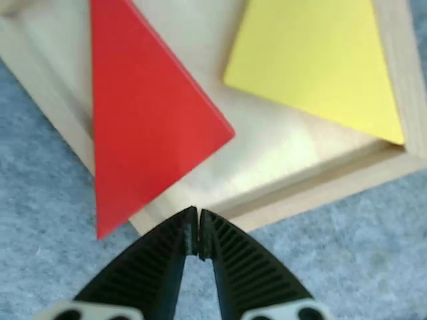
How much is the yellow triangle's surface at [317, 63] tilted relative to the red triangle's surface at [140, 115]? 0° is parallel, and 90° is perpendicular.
4 deg
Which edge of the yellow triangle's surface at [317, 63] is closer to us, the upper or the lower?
Upper
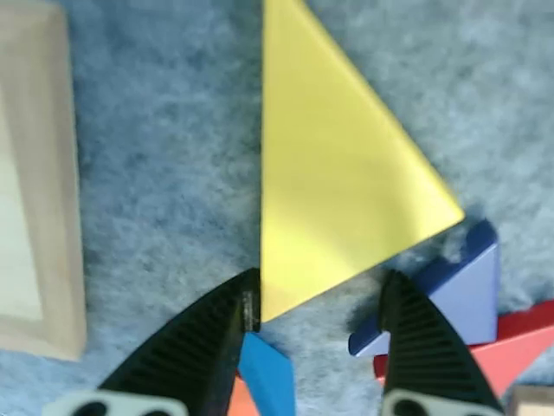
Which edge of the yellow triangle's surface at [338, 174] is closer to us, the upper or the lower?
Upper
